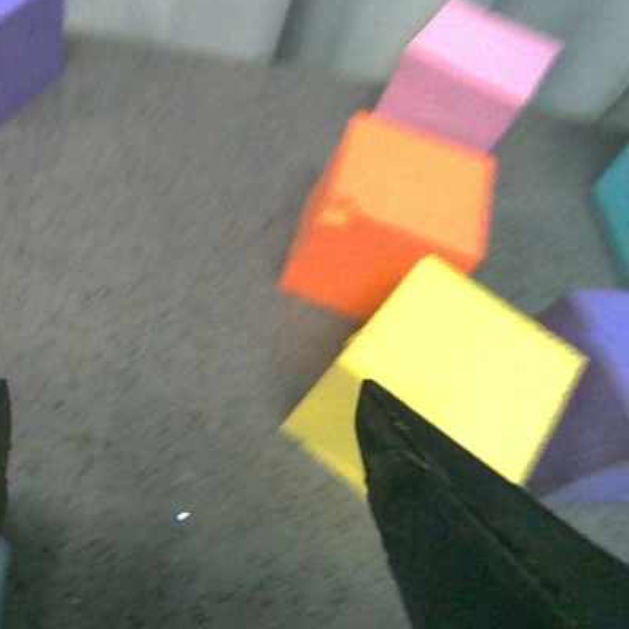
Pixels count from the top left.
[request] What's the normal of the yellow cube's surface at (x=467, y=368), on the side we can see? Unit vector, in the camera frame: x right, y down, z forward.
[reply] (0.30, -0.51, -0.80)
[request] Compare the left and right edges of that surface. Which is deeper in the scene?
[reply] the right edge
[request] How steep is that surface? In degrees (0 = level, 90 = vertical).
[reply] 1 deg
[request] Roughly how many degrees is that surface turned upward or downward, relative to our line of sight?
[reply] upward by 31 deg
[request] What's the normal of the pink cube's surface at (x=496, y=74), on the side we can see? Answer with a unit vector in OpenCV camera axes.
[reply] (0.30, -0.47, -0.83)
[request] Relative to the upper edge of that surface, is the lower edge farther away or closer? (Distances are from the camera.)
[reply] closer
